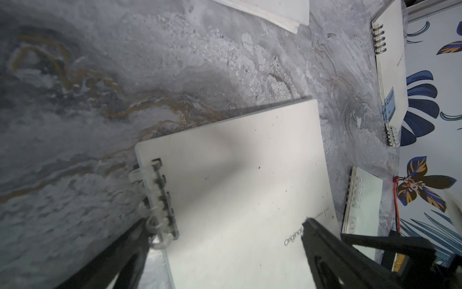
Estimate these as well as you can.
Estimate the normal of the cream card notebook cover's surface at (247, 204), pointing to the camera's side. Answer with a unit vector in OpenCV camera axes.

x=0.56, y=0.06, z=-0.83

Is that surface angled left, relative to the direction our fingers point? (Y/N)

N

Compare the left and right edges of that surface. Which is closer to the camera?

left

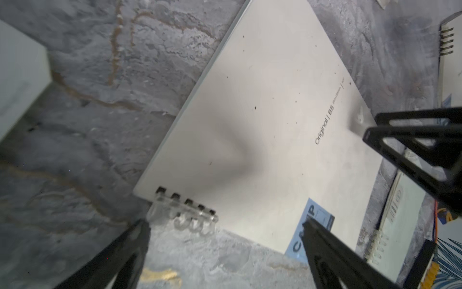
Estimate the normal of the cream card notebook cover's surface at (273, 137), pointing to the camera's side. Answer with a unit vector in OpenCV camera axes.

x=0.46, y=0.14, z=-0.88

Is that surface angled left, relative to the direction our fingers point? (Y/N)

N

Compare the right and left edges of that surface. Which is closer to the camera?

left

